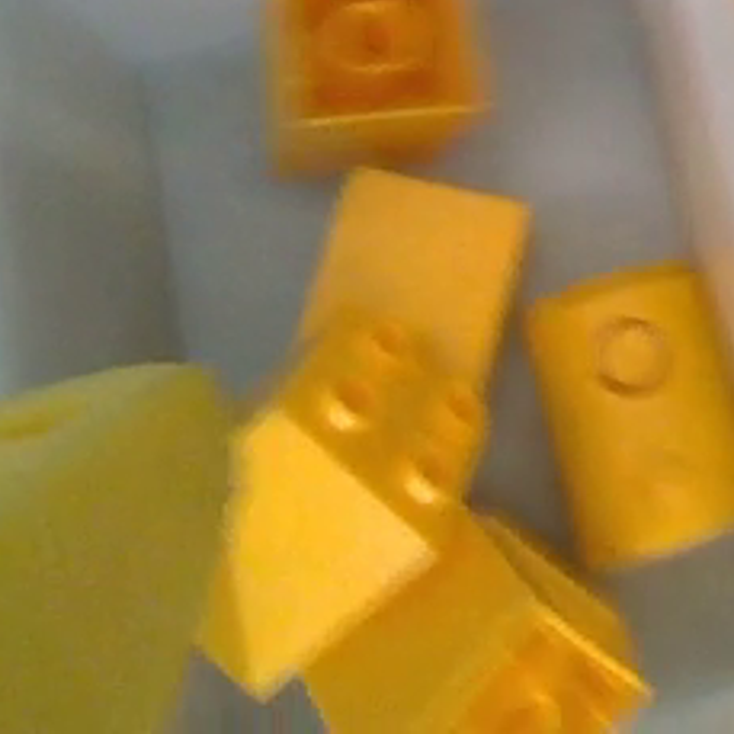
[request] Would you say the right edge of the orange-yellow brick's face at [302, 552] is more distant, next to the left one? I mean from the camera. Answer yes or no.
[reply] no
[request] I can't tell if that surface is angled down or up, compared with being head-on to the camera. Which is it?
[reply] down
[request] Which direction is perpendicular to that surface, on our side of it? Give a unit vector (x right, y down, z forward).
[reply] (-0.31, 0.43, -0.85)
